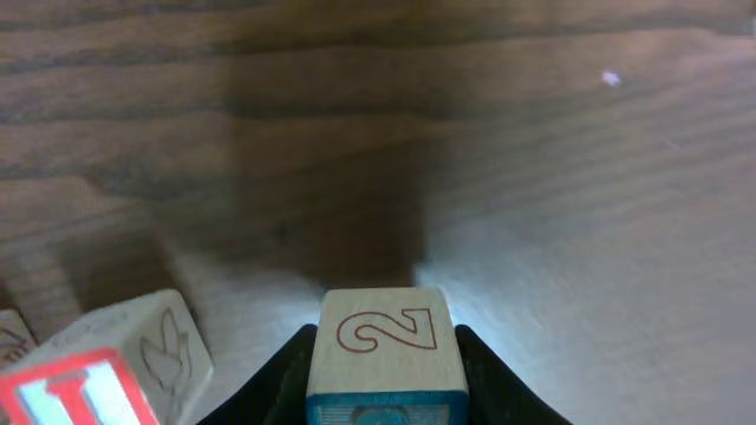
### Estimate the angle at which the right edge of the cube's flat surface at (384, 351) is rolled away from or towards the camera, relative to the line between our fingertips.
0°

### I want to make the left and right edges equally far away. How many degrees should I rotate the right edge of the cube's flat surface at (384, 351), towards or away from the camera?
Turn it 1° towards the camera

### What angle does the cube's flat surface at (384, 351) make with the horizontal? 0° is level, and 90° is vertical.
73°

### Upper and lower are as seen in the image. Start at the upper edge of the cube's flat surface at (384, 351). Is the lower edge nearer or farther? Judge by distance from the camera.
Nearer

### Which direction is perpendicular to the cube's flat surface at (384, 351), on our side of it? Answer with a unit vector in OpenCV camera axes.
[0.00, -0.87, -0.50]

